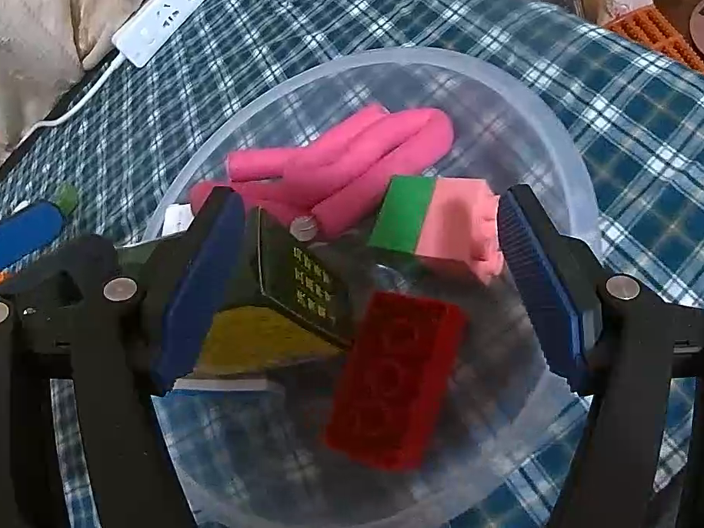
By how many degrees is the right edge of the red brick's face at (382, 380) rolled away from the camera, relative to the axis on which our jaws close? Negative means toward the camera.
-27
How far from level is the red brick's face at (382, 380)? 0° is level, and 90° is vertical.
2°
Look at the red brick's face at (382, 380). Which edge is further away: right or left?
Left
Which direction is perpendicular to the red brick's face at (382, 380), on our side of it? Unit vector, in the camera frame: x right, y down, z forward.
x=-0.49, y=-0.33, z=-0.81
